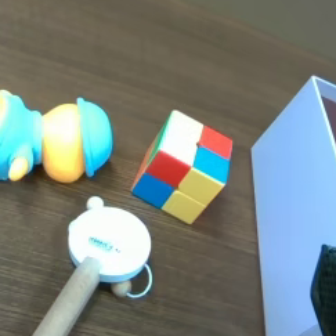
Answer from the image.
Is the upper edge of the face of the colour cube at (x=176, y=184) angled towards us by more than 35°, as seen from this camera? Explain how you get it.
Normal (right, down, forward): x=-0.22, y=0.64, z=-0.73
Result: yep

